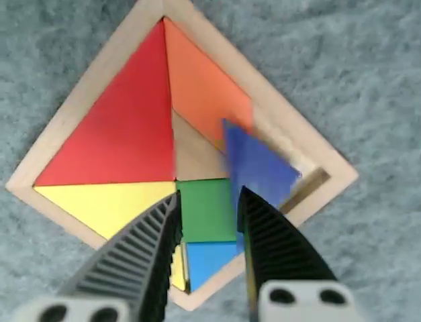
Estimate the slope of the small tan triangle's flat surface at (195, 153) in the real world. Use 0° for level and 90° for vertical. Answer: 1°.
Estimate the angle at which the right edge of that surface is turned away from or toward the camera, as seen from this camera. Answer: 4° toward the camera.
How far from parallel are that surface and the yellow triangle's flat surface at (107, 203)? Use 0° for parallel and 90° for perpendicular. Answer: 1°.
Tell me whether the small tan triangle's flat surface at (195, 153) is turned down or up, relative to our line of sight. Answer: Down.
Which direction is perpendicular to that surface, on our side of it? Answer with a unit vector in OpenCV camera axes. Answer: [-0.02, 0.37, -0.93]
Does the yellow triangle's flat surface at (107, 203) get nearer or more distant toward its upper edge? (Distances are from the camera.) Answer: Nearer.
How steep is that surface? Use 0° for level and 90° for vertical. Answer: 1°.
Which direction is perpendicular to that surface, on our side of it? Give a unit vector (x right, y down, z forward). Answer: [-0.02, 0.39, -0.92]
